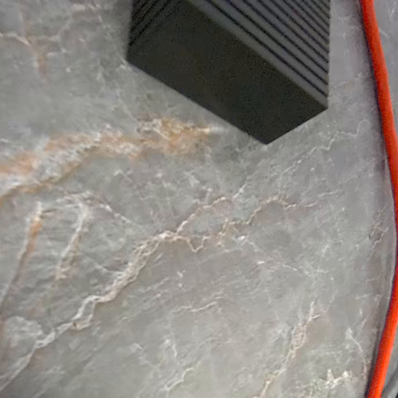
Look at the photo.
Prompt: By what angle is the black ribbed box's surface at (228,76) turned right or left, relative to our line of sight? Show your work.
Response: Normal (right, down, forward): [-0.03, 0.90, -0.43]
Result: 0 deg

